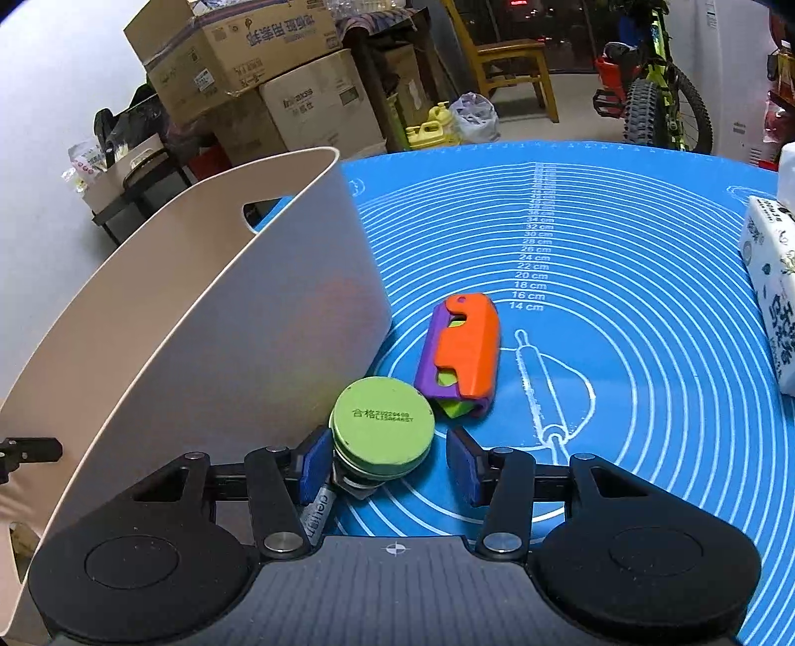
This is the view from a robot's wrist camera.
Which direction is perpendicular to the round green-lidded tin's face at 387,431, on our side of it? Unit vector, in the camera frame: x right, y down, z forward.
[0.12, -0.69, -0.71]
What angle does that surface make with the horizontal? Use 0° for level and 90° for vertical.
24°.
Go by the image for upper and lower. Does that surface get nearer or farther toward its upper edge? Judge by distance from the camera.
Farther.
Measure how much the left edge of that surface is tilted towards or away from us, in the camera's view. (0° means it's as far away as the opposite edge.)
6° towards us.
